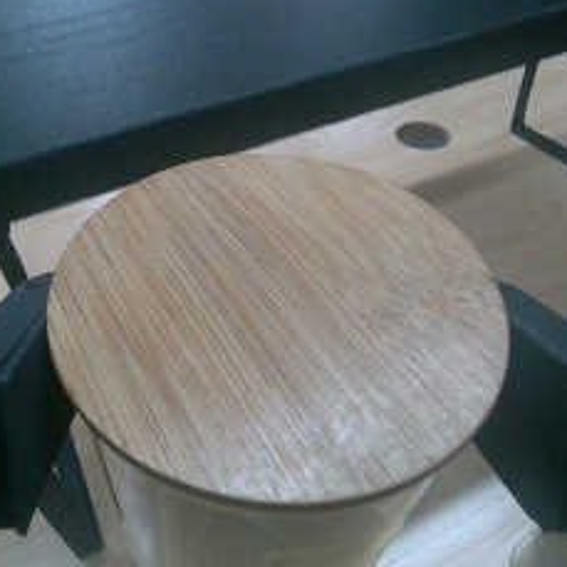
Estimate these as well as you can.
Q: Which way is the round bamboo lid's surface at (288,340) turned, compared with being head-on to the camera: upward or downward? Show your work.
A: Normal (right, down, forward): (0.08, -0.65, -0.76)
Result: upward
